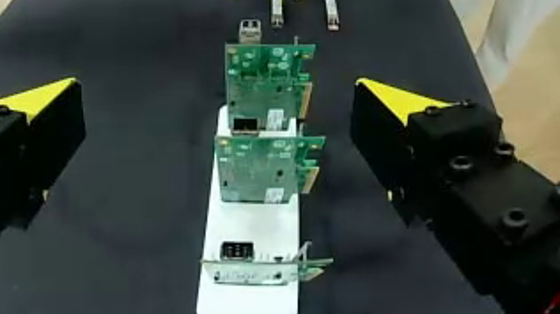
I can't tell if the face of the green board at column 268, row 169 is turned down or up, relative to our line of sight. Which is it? down
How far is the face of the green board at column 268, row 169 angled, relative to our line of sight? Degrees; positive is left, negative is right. -1
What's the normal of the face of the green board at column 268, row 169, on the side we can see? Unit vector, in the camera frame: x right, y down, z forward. x=0.03, y=0.90, z=-0.44
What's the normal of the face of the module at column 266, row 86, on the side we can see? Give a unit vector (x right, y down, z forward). x=0.01, y=0.90, z=-0.44
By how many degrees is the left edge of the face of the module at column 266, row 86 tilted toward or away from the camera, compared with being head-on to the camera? 0°
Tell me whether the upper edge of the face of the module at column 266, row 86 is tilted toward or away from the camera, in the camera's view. toward
